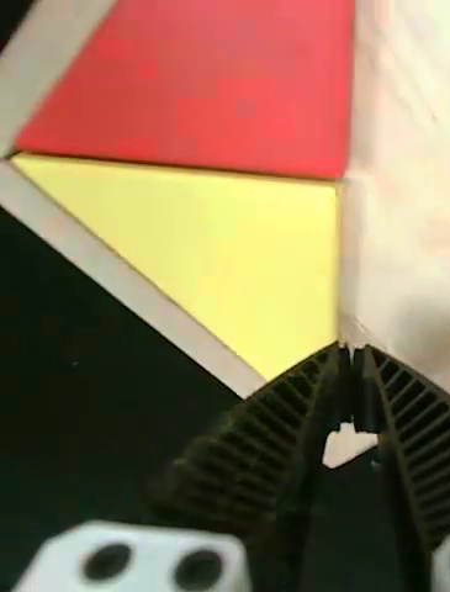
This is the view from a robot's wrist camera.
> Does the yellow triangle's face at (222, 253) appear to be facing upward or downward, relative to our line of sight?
Downward
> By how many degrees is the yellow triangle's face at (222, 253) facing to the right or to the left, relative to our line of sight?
20° to the left
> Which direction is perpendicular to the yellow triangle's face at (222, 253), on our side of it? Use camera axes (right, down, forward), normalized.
(-0.30, 0.52, -0.80)
